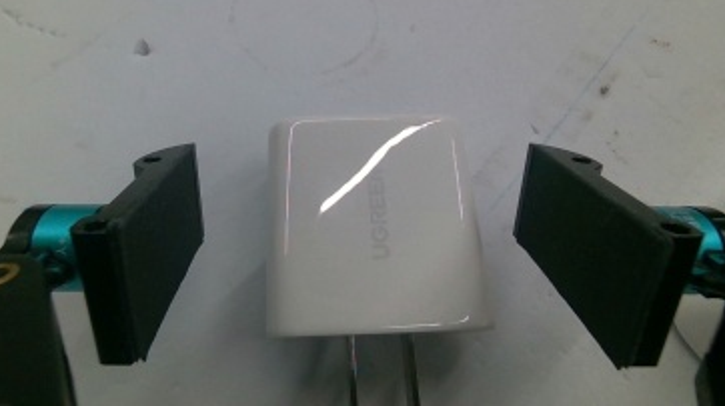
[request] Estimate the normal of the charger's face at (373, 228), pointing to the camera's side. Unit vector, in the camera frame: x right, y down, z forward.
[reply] x=0.11, y=-0.31, z=-0.94
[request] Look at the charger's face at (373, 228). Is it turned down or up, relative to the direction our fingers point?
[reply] up
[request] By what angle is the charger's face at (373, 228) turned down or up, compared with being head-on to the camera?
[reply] up by 15°
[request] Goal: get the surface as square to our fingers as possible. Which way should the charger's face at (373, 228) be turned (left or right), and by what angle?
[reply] turn it left by 2°
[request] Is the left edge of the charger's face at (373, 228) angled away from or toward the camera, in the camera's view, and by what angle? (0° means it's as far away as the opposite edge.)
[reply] toward by 8°
